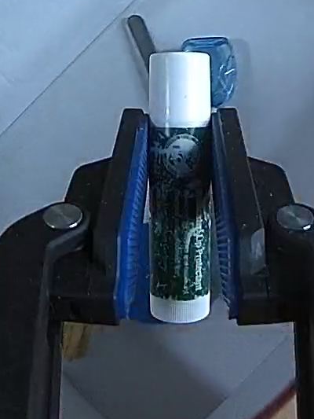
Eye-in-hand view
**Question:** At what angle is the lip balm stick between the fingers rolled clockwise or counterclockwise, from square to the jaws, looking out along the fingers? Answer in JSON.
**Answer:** {"direction": "none", "degrees": 0}

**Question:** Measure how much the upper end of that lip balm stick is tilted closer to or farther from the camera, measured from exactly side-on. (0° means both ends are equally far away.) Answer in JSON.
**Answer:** {"direction": "closer", "degrees": 4}

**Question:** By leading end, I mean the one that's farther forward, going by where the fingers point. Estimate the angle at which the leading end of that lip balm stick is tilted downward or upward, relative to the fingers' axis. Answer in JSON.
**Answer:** {"direction": "up", "degrees": 57}

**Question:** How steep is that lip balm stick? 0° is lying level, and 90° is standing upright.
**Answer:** 13 degrees.

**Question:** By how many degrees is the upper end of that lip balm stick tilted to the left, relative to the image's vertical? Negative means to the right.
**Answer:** 0

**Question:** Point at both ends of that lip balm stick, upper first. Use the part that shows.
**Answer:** 179,52 and 181,322

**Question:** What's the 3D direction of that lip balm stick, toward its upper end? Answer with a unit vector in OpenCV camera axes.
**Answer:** [0.00, -0.99, -0.11]

